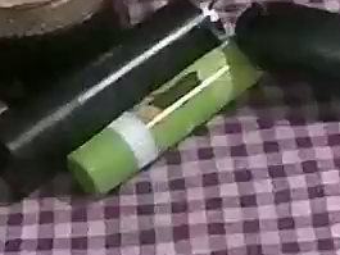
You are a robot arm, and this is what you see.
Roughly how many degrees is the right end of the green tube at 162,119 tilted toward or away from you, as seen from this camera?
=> 19 degrees away.
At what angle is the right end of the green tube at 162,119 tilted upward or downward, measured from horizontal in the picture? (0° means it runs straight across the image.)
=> 38 degrees up.
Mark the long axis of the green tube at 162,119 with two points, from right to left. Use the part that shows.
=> 245,54 and 79,184
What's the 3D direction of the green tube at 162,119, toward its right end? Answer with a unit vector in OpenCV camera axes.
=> x=0.74, y=-0.59, z=0.32
